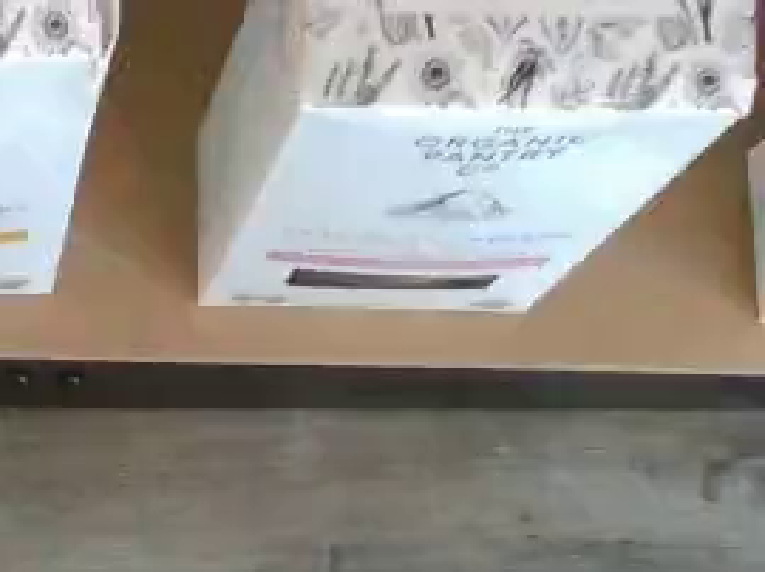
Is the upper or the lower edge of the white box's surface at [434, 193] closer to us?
The upper edge.
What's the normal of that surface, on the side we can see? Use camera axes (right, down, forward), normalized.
[0.02, 0.95, -0.31]
